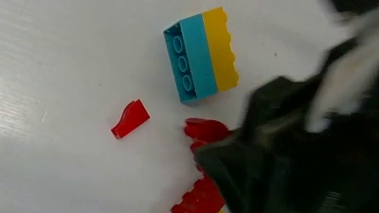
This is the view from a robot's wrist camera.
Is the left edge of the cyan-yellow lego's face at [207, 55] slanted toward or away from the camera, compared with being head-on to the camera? Toward.
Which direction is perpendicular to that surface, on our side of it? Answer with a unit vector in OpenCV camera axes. (0.48, -0.06, -0.87)
